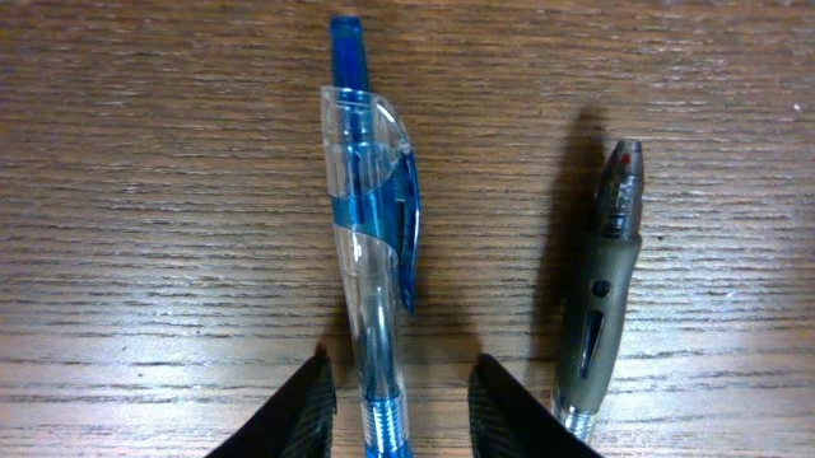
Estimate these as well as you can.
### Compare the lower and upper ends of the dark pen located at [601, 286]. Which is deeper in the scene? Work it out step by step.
Ends: lower [570, 436]; upper [630, 140]
Axis, upper to lower (right, down, forward): [-0.04, 0.95, 0.30]
Result: lower

